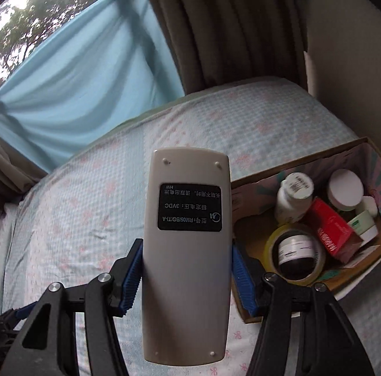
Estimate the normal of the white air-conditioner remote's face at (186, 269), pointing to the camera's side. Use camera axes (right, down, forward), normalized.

(0.09, -0.43, -0.90)

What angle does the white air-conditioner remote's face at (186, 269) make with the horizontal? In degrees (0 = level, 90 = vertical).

24 degrees

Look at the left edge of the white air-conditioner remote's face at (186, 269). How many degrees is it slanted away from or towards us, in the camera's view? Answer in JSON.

{"direction": "towards", "degrees": 4}

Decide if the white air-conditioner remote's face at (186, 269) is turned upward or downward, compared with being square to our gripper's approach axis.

Up

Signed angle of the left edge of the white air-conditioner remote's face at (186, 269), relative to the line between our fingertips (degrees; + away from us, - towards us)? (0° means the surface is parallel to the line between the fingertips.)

-4

